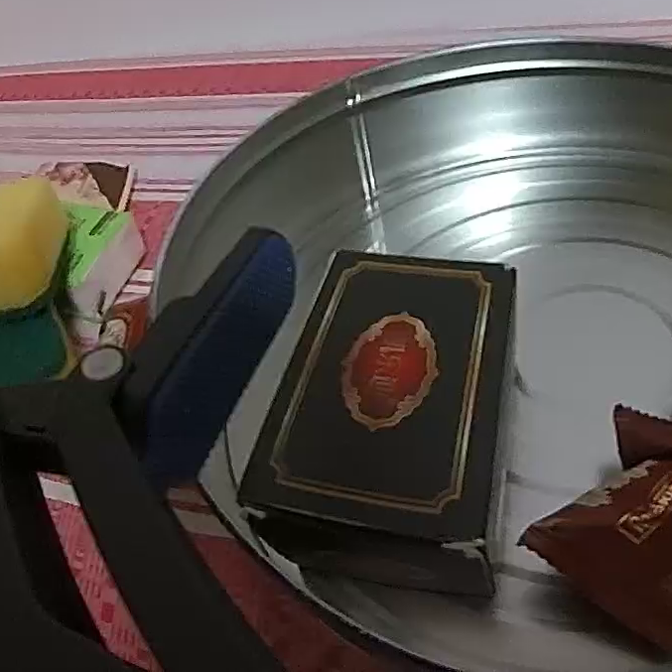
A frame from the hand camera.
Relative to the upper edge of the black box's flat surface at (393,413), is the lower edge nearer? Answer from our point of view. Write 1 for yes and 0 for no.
1

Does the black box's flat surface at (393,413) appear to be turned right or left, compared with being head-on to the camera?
Left.

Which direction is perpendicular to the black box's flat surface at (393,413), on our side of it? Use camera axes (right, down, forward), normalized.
[-0.20, -0.62, -0.76]

